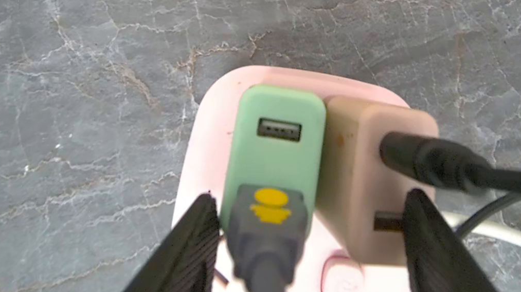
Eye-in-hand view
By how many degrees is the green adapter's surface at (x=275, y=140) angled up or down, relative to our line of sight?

down by 9°

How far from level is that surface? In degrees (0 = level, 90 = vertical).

5°

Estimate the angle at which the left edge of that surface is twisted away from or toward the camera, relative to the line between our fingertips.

toward the camera by 6°

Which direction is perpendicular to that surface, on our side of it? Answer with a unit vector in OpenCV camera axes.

[-0.01, 0.18, -0.98]

